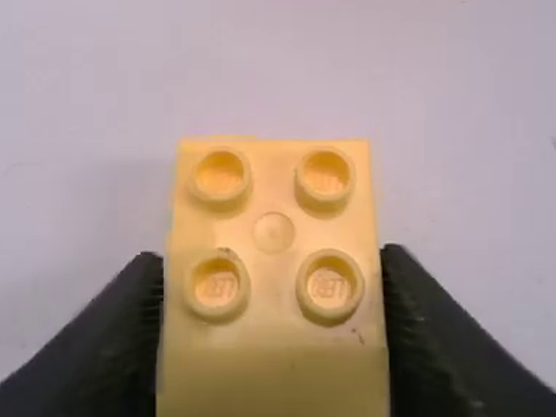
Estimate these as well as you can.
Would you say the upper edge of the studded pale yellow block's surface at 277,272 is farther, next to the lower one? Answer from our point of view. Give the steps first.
Normal (right, down, forward): x=-0.01, y=-0.26, z=-0.97
Result: Yes.
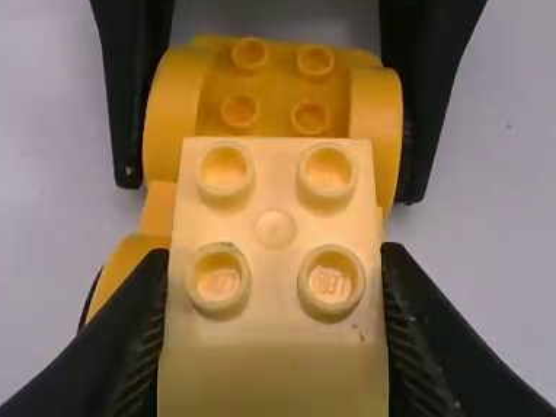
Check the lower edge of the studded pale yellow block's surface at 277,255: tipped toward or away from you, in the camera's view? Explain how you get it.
Normal (right, down, forward): x=0.00, y=-0.41, z=-0.91
Result: Toward me.
